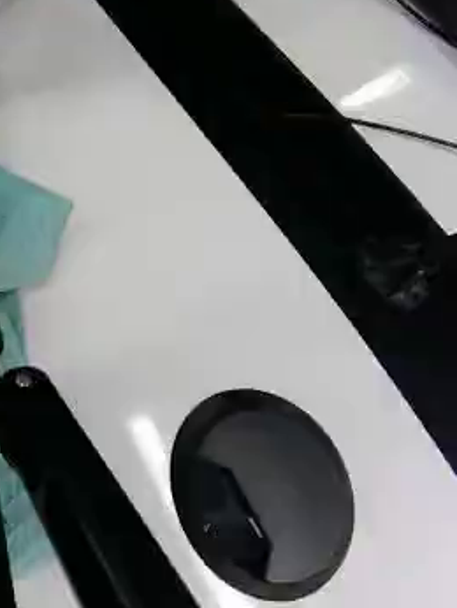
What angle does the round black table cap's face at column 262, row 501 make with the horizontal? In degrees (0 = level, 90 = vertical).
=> 1°
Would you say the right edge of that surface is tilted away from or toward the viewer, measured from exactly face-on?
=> away
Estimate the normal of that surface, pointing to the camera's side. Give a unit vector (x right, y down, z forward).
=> (0.57, -0.19, -0.80)
